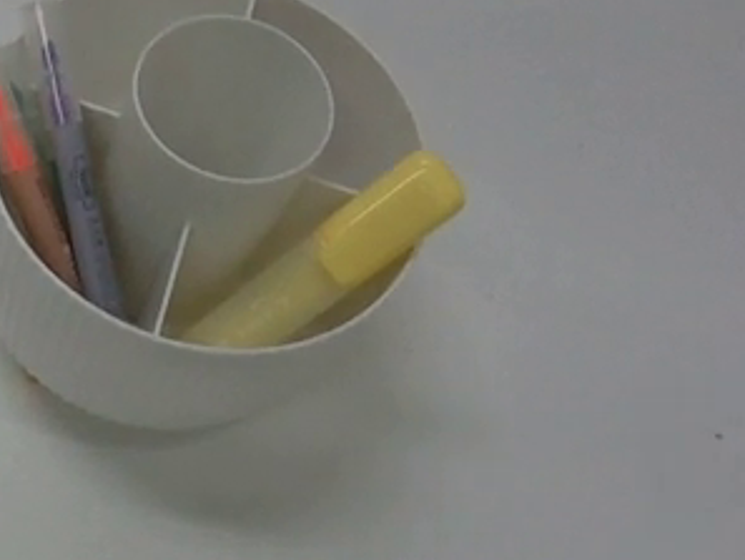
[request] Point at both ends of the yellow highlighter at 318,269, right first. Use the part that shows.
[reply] 450,169 and 199,361
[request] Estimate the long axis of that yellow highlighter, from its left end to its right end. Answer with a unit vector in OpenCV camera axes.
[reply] x=0.79, y=-0.61, z=-0.10
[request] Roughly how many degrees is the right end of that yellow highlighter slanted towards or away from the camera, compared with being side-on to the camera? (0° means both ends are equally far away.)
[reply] Towards the camera by 8 degrees
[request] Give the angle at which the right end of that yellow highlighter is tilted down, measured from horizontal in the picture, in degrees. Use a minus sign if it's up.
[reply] -38
